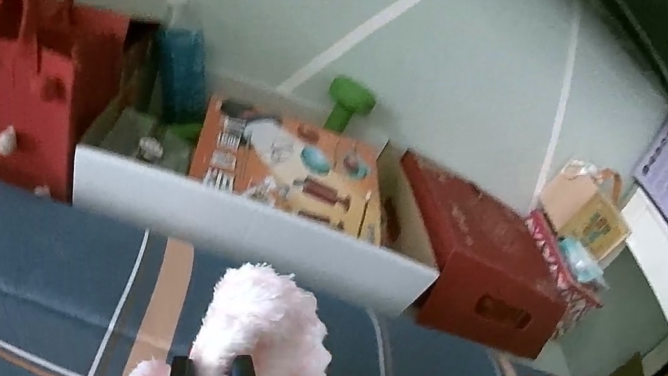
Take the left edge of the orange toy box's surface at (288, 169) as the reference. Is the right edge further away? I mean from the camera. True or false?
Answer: true
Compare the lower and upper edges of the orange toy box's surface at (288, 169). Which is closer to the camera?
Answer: lower
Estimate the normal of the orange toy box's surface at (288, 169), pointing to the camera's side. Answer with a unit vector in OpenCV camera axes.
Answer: [0.44, -0.55, -0.71]
